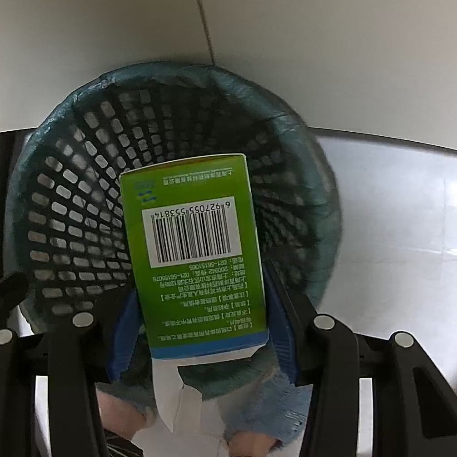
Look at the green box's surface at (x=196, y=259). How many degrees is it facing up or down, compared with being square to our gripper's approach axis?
up by 18°

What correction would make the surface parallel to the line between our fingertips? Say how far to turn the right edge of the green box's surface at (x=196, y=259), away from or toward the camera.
turn it toward the camera by 2°

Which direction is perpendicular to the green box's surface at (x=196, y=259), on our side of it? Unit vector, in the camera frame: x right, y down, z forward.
(0.11, 0.04, -0.99)

